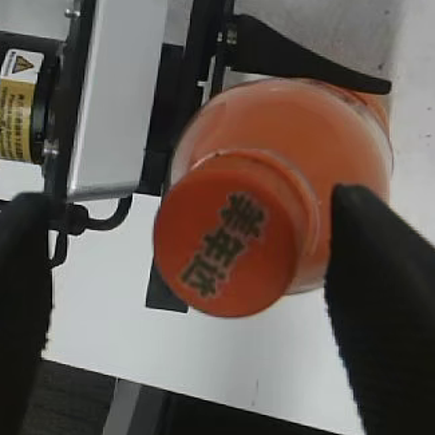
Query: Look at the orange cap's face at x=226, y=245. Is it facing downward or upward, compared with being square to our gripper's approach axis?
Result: Up.
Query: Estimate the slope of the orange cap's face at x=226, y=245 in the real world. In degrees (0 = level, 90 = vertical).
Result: 6°.
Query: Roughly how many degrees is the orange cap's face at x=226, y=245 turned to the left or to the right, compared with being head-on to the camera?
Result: Left by 15°.
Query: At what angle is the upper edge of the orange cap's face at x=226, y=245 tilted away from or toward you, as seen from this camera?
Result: Toward by 11°.
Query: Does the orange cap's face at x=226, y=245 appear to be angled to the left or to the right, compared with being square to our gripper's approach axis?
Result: Left.
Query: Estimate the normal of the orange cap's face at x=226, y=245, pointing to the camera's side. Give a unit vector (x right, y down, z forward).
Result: (-0.27, 0.15, -0.95)
